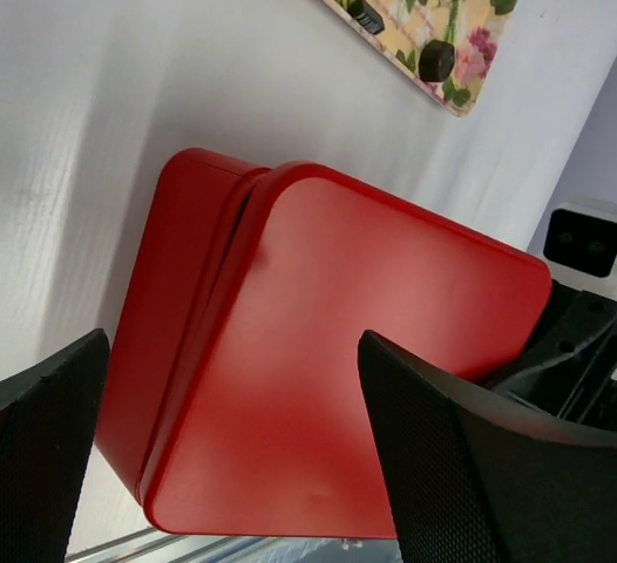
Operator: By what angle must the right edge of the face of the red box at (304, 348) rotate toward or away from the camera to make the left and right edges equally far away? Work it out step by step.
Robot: Normal (right, down, forward): x=0.47, y=0.34, z=-0.81
Result: turn it 31° toward the camera
